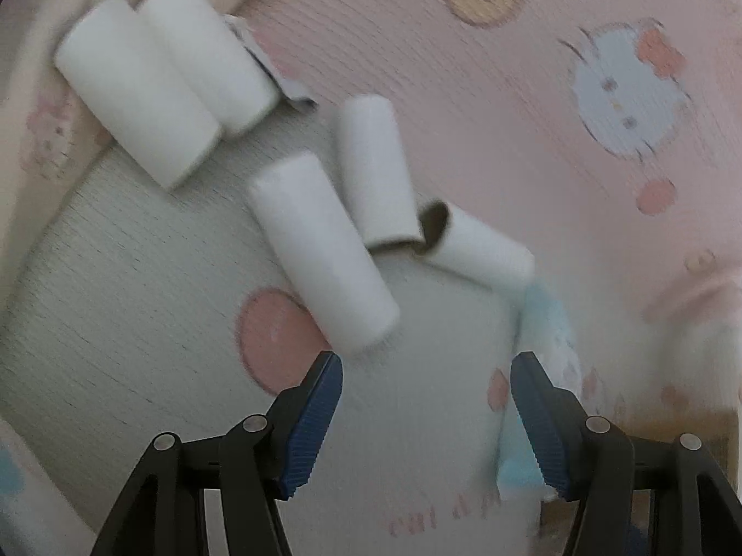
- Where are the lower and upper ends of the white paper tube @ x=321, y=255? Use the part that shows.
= x=375, y=343 and x=272, y=165
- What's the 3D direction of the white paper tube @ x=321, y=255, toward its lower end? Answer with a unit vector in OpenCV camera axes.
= [0.50, 0.85, 0.18]
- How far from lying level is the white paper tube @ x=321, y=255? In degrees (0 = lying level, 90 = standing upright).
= 5 degrees
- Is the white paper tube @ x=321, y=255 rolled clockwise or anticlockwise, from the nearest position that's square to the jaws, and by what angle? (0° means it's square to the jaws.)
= Anticlockwise by 28 degrees
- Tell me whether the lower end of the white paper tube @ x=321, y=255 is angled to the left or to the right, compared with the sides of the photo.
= To the right
